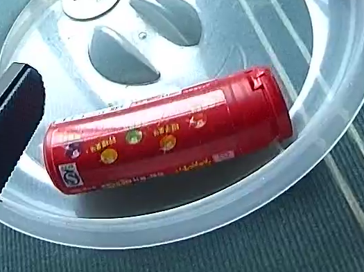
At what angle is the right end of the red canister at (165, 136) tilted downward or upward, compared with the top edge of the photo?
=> Upward by 16°.
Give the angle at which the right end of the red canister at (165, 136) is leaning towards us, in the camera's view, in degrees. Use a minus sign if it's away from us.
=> 7
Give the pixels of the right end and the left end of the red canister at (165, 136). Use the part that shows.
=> (283, 96) and (45, 167)
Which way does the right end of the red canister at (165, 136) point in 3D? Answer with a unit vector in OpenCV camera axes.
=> [0.95, -0.31, -0.08]
